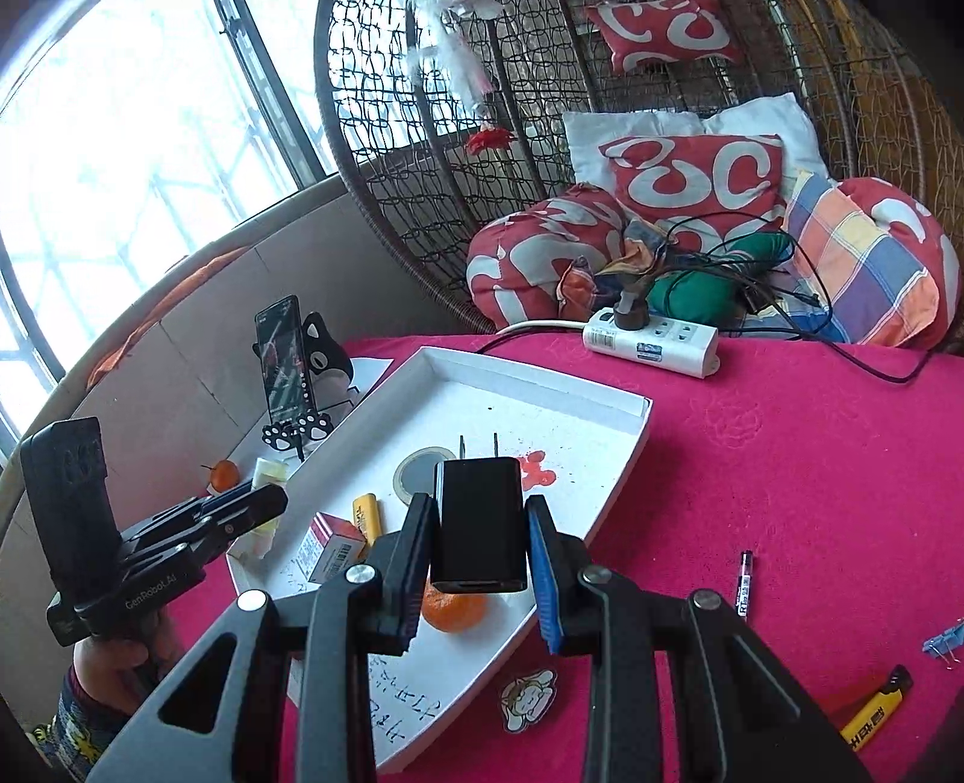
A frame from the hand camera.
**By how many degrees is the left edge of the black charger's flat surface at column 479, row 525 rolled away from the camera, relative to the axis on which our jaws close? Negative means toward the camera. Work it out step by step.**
Normal (right, down, forward): x=-0.07, y=-0.63, z=-0.78
Line between the fingertips: x=1.00, y=0.00, z=0.01
Result: 5

